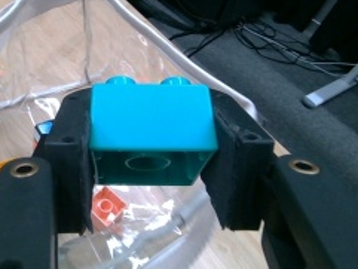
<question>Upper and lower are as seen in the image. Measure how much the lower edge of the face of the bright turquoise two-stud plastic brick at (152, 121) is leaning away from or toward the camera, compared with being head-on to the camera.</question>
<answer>27° toward the camera</answer>
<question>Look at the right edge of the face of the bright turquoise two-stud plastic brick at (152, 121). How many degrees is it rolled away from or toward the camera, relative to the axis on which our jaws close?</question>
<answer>2° toward the camera</answer>
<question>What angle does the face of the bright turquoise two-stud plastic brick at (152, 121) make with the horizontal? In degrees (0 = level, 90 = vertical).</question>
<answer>17°</answer>
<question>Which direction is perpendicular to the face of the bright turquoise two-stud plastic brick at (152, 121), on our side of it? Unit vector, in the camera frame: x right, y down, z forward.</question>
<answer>(0.14, -0.41, -0.90)</answer>
